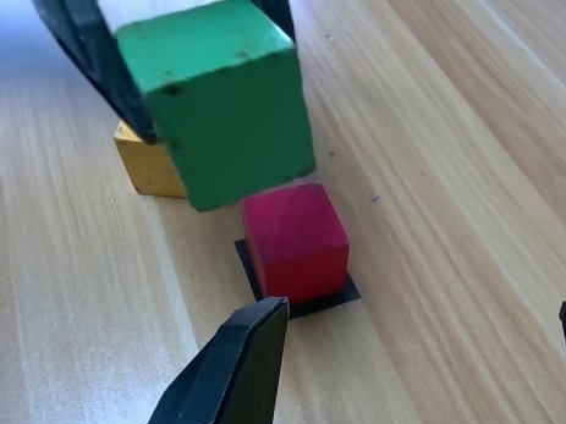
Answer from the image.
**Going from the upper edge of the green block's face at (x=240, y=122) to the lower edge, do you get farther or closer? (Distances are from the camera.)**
farther

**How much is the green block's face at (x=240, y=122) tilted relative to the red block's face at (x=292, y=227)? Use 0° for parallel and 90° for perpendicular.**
82°

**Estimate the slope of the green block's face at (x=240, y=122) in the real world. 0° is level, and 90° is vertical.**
83°

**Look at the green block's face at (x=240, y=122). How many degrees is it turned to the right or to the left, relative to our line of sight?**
19° to the right

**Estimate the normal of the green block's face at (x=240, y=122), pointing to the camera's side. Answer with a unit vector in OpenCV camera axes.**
[0.34, 0.61, -0.71]

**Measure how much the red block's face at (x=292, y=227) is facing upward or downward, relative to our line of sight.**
39° upward

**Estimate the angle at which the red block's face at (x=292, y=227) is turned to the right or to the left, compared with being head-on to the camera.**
2° to the left

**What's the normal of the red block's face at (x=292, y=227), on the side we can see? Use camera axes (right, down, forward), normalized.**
[-0.04, -0.65, -0.76]

